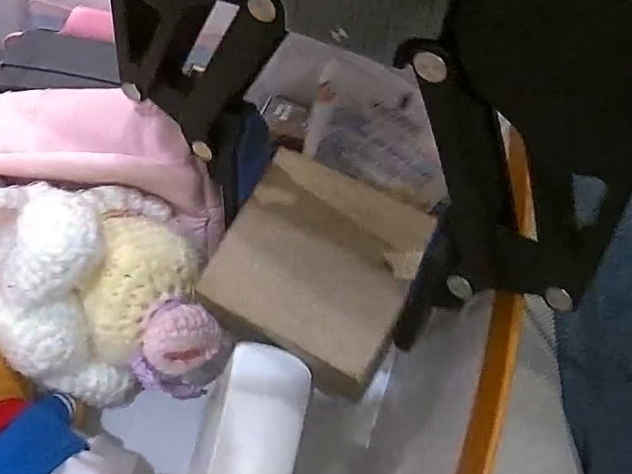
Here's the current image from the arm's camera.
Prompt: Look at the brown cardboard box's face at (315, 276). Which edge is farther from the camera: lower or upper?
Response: Upper

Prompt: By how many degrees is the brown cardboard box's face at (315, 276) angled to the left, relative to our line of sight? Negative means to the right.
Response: -1

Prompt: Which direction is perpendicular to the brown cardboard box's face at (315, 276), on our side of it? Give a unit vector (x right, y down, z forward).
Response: x=0.02, y=-0.36, z=-0.93

